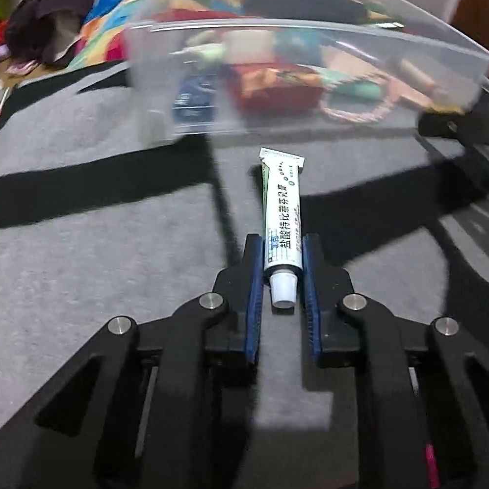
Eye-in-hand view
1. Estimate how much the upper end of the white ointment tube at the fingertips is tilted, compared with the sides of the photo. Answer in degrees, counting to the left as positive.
1
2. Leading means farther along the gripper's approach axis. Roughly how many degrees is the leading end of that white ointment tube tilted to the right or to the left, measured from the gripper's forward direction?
Left by 1°
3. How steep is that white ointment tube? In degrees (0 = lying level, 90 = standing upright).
4°
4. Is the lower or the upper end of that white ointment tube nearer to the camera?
Lower
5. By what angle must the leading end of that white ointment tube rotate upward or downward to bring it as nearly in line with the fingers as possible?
Turn it down by 32°
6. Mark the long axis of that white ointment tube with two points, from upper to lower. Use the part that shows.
x=282, y=147 and x=284, y=314
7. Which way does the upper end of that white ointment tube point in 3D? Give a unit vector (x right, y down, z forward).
[0.06, -0.88, 0.47]
